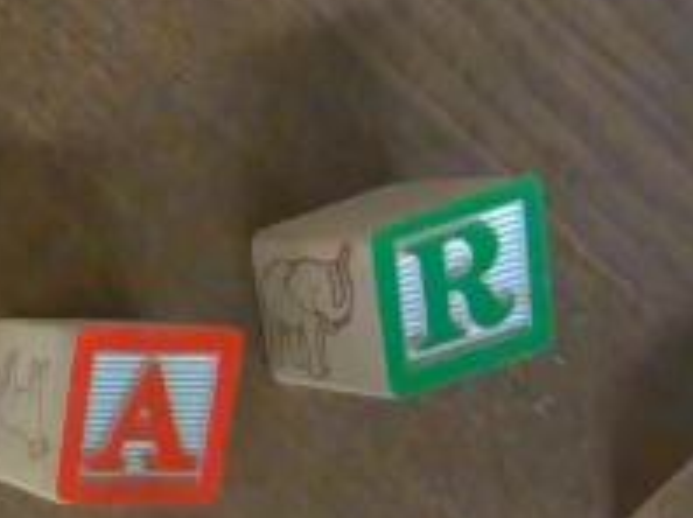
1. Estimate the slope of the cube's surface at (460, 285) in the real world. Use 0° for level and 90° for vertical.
1 deg
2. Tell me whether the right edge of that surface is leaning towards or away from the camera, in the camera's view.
Away
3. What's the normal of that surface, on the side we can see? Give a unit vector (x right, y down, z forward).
[0.61, 0.02, -0.79]
